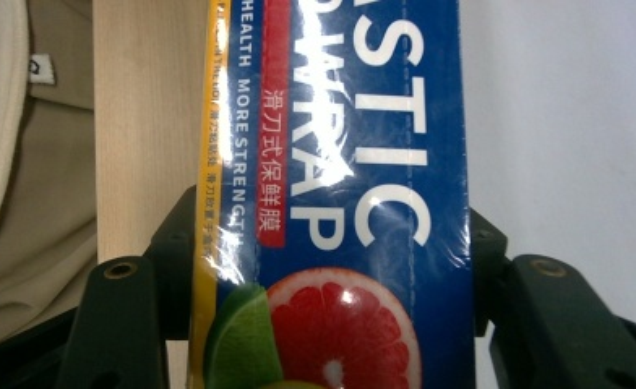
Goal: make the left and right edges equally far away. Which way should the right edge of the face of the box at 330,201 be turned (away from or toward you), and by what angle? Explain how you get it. Normal (right, down, forward): [0.09, -0.13, -0.99]
Result: Turn it toward me by 7 deg.
